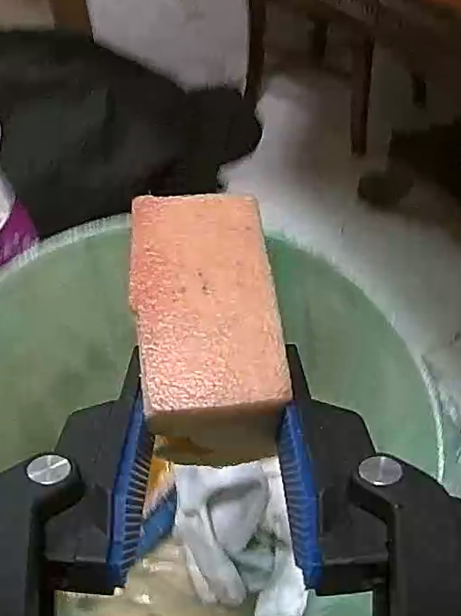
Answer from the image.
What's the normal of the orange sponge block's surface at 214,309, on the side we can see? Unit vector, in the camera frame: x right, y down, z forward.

(0.02, -0.42, -0.91)

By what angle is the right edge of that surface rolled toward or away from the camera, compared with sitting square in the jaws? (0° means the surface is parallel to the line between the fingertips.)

0°

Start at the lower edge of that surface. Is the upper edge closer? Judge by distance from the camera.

no

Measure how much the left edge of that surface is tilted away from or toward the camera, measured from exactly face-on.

0°

